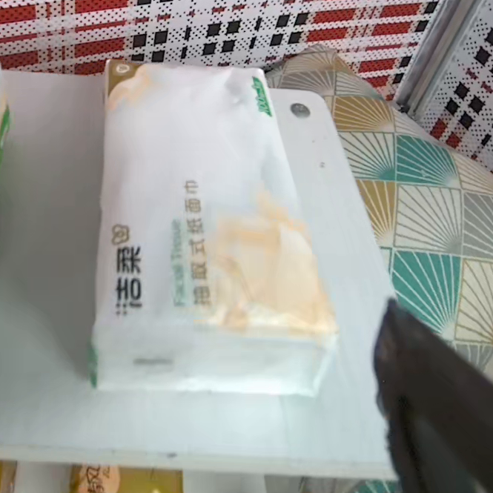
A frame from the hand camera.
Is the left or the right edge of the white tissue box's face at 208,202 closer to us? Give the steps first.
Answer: Normal (right, down, forward): (0.22, -0.51, -0.83)
Result: the left edge
